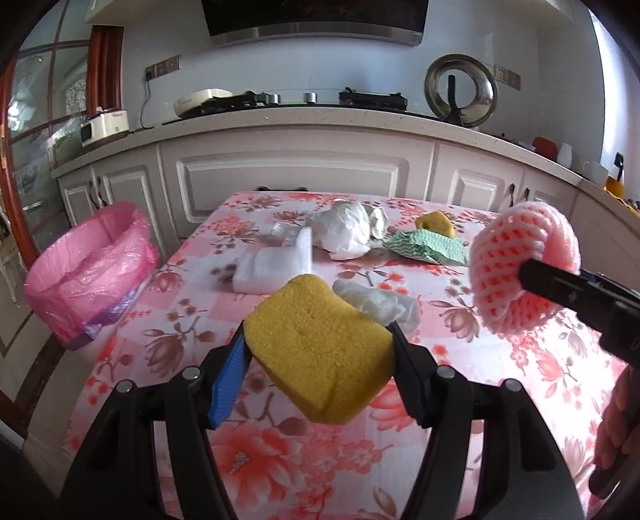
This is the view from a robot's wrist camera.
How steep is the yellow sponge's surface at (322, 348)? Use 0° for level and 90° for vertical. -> 19°.
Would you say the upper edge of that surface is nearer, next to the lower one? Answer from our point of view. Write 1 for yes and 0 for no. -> 0
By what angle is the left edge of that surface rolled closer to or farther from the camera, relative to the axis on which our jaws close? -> 0°.
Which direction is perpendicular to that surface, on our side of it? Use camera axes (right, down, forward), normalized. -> (0.02, -0.59, -0.81)
